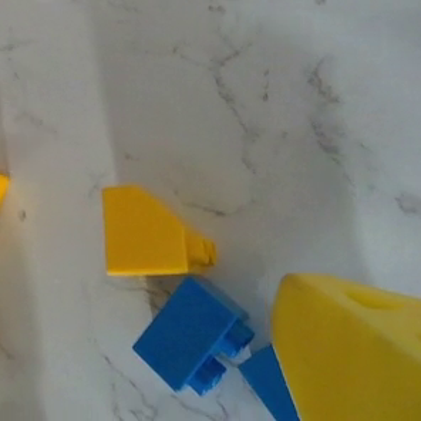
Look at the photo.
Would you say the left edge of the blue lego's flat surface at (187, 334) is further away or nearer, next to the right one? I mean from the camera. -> further away
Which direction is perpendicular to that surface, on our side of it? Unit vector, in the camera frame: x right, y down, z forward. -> x=-0.16, y=-0.13, z=-0.98
